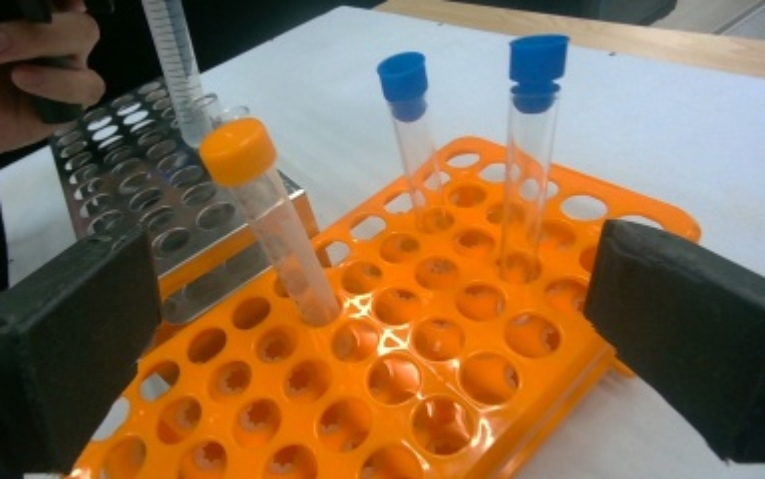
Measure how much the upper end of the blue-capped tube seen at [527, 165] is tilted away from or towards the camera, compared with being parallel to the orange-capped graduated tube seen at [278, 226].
11° away from the camera
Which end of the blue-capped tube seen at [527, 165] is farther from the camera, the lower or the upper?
the lower end
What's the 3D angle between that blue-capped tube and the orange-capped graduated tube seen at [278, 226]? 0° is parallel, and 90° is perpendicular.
11°
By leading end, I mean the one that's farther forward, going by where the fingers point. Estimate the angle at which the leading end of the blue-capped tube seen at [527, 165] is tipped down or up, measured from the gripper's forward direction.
72° down
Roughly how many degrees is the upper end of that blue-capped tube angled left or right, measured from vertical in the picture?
6° right
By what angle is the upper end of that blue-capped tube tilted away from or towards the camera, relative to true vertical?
8° away from the camera
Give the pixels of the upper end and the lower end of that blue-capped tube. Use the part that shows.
[540, 36] and [515, 282]
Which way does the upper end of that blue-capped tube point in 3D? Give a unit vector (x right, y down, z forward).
(-0.10, -0.80, -0.60)
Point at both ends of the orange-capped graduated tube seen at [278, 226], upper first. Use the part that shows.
[224, 125] and [330, 322]
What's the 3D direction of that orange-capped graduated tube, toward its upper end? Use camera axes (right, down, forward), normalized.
(-0.21, -0.67, -0.71)
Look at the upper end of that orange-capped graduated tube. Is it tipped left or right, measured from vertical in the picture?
left
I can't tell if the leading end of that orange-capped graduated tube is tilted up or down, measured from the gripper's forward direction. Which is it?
down
